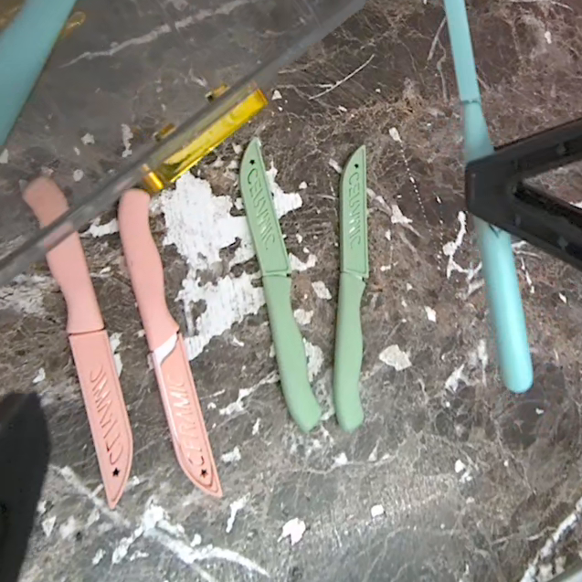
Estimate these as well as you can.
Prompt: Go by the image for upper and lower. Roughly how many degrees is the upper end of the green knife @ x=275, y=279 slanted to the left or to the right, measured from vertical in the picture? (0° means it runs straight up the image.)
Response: 11° left

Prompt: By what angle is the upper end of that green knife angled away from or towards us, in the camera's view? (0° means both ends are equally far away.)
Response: 0°

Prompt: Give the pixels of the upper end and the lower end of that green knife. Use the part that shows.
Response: x=247, y=142 and x=305, y=432

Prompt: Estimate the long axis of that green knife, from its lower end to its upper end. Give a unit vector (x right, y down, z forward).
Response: (-0.24, -0.97, -0.02)

